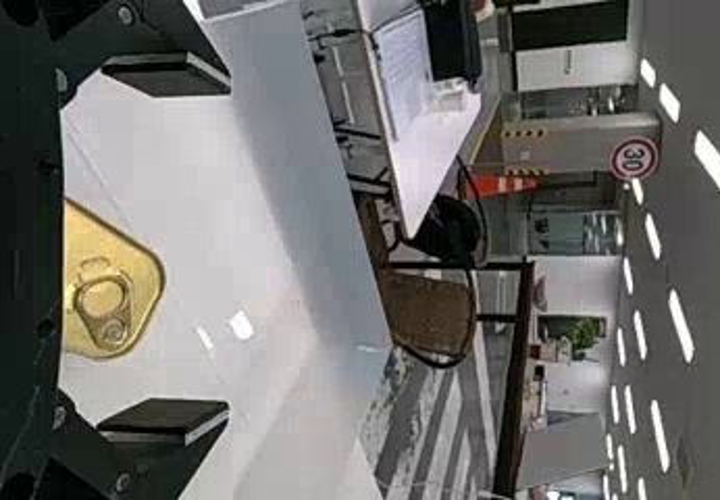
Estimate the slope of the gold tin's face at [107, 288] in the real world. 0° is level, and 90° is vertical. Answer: 1°
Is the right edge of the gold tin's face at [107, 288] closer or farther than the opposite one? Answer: farther
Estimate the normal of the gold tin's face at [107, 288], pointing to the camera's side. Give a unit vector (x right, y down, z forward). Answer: x=0.90, y=-0.02, z=-0.43
